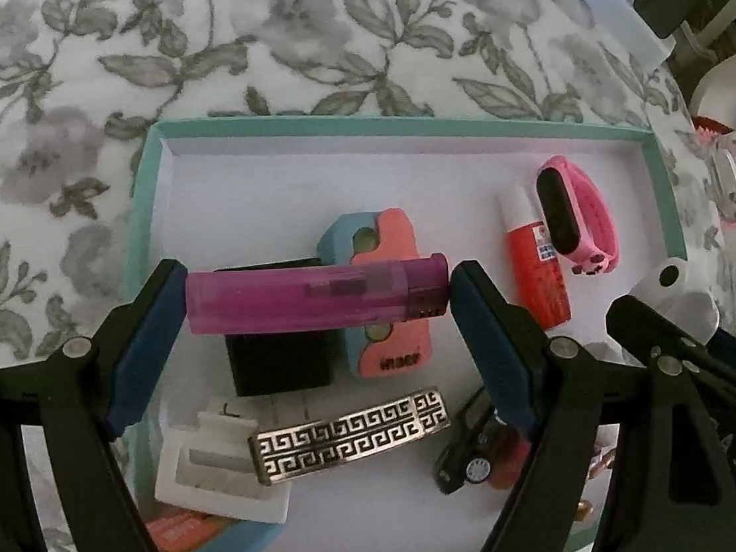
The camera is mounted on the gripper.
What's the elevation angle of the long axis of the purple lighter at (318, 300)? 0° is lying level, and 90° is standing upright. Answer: 6°
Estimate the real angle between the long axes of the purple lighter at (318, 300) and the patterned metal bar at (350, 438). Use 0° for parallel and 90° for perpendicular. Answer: 24°
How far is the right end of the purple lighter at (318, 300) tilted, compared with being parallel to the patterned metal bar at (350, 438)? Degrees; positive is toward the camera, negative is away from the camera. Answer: 24
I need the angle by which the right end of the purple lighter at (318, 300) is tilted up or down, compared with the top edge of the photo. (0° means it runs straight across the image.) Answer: 5° up
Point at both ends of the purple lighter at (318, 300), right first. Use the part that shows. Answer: (450, 283) and (186, 307)
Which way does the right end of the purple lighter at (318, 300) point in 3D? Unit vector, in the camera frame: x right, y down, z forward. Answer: [0.99, -0.11, 0.11]
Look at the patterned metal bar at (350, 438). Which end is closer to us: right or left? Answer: Left
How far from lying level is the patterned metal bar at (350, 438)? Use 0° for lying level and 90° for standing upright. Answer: 18°
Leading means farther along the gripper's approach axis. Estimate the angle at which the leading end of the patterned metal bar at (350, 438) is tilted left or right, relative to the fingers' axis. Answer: 68° right
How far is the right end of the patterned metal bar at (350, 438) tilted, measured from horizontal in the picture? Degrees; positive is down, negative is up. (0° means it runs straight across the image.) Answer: -16
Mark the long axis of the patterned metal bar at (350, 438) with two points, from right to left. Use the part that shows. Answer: (444, 404) and (253, 461)
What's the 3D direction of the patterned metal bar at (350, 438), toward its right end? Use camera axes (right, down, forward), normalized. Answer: [0.86, -0.13, 0.50]
